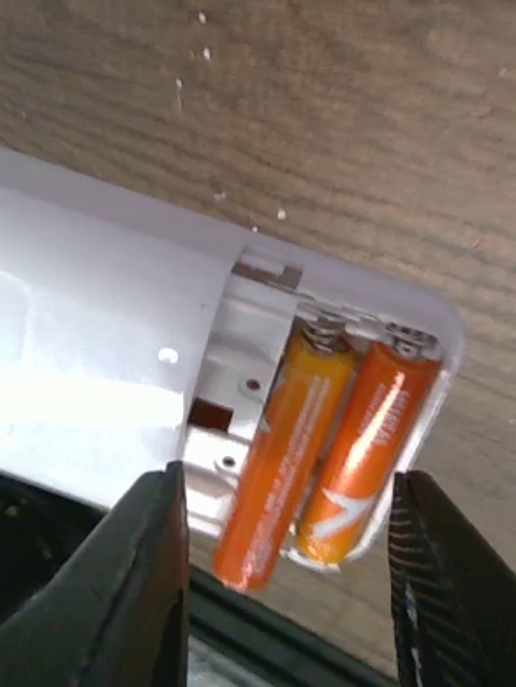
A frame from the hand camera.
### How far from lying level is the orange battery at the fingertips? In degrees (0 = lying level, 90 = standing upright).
16 degrees

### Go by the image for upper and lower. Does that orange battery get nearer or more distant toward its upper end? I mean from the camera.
nearer

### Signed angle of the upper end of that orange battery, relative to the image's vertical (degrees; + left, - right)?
-21

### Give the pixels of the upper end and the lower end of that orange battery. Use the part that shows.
<335, 319> and <232, 588>

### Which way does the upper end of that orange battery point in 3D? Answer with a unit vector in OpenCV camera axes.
[0.30, -0.87, -0.40]

